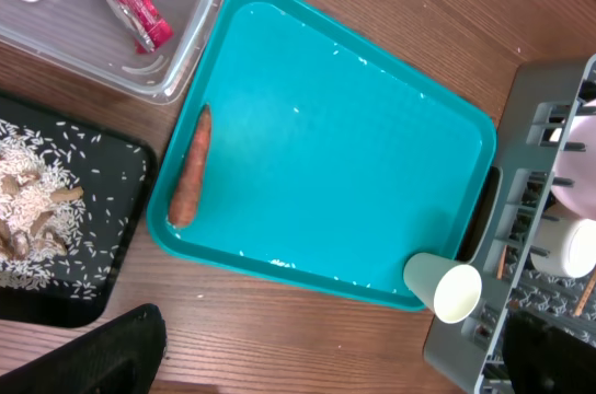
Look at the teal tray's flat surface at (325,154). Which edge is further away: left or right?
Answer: The right edge
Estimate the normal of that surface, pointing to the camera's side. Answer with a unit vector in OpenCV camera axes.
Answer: x=0.30, y=0.17, z=-0.94
